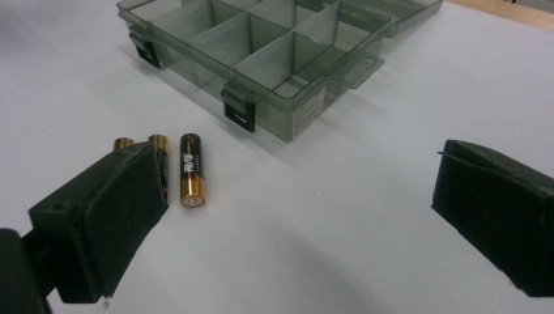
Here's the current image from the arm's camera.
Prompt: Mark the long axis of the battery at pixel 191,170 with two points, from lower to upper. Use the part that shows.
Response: 193,207 and 190,134

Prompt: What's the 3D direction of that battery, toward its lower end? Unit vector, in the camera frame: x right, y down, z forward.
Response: x=0.20, y=0.80, z=-0.57

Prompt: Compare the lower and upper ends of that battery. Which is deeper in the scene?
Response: Upper.

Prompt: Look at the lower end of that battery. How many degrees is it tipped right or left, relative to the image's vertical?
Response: Right by 2°.

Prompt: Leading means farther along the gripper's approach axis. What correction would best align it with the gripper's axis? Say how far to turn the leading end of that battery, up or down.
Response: Turn it down by 37°.

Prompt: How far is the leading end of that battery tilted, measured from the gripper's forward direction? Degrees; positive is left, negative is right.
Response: 15

